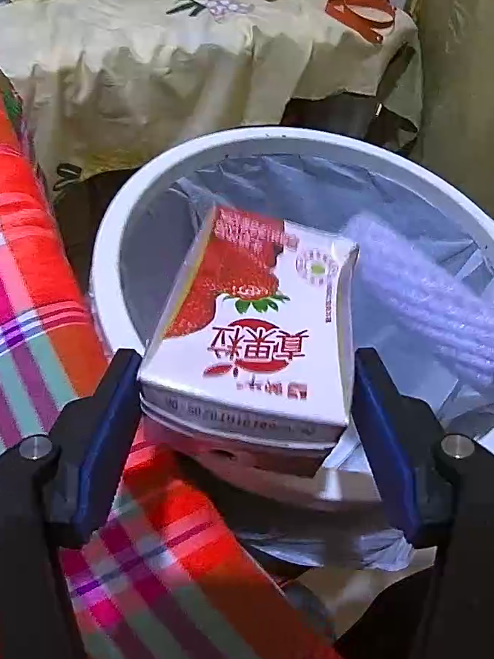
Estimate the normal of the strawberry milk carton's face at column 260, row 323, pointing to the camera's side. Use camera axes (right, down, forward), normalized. [0.13, -0.62, -0.78]
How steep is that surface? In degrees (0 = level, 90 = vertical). 5 degrees
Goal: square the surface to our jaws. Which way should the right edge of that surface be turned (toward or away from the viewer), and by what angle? turn it toward the viewer by 7 degrees
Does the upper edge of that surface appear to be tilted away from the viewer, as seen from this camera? yes
